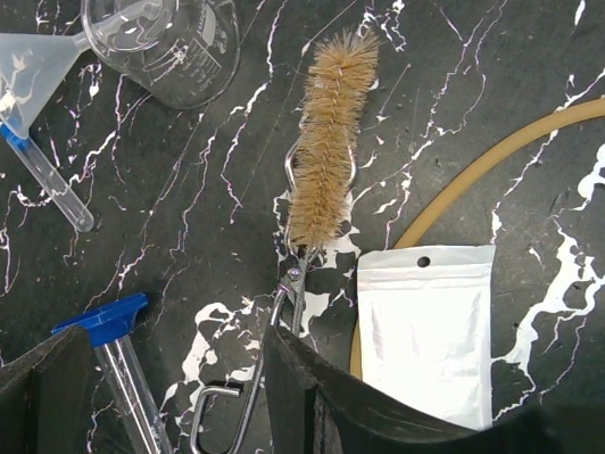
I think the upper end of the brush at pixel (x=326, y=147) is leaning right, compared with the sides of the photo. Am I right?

Yes

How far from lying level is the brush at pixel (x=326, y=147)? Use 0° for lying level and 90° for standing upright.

9 deg

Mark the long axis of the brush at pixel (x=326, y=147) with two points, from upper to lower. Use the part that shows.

(x=347, y=30) and (x=308, y=252)

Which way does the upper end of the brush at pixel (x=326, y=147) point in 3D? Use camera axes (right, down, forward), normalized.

[0.15, -0.97, -0.18]

